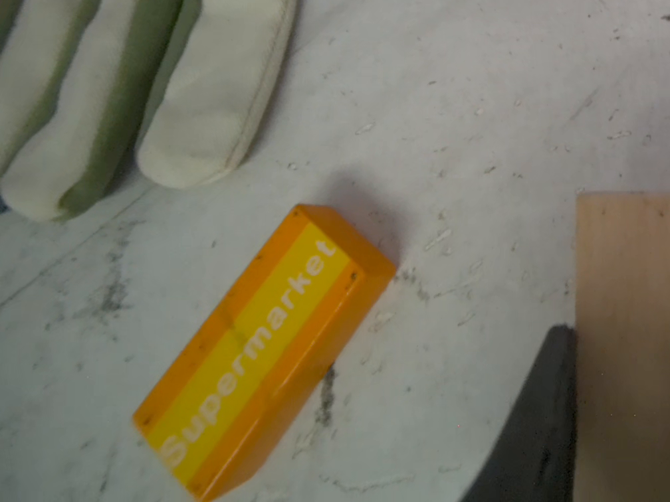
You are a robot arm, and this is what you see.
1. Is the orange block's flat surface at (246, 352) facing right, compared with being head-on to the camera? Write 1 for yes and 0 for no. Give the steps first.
Normal (right, down, forward): (-0.58, 0.02, -0.82)
Result: 0
